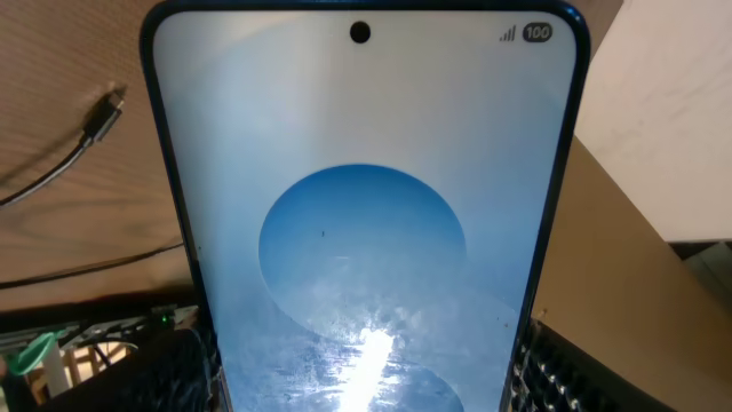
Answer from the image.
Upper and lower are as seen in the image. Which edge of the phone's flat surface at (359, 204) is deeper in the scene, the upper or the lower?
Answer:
The lower edge
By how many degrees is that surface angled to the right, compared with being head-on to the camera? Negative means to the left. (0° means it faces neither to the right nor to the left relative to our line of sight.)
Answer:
-4
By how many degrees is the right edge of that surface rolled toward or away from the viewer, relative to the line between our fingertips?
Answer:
2 degrees toward the viewer
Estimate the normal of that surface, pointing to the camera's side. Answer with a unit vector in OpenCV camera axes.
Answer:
x=-0.05, y=0.38, z=-0.92
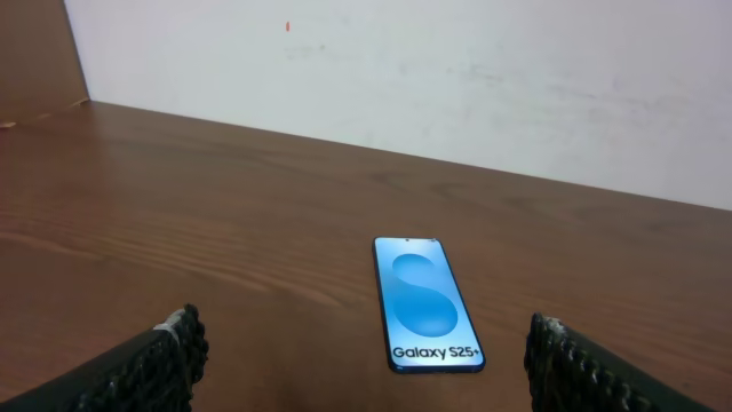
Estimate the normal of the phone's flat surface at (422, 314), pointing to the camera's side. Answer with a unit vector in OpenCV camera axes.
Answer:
x=0.11, y=-0.84, z=-0.53
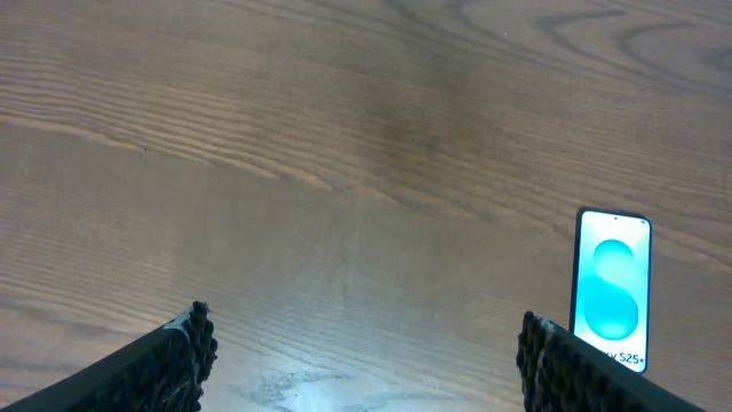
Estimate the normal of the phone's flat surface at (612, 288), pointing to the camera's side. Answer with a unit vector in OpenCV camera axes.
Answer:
x=-0.03, y=-0.18, z=-0.98
